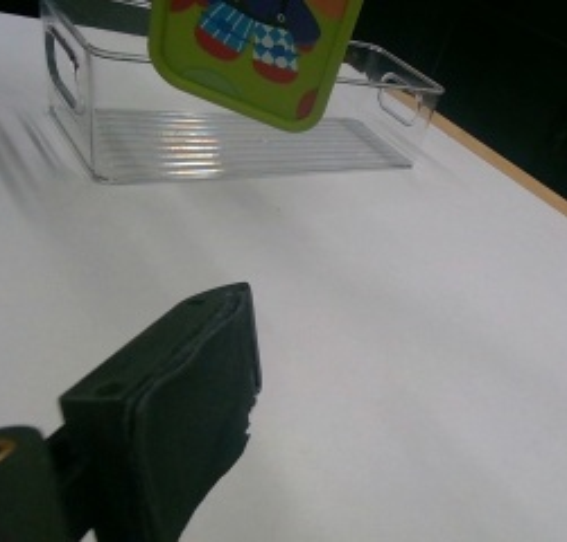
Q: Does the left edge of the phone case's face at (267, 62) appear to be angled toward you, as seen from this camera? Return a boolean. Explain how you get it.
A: Normal (right, down, forward): x=-0.20, y=0.63, z=-0.75
Result: false
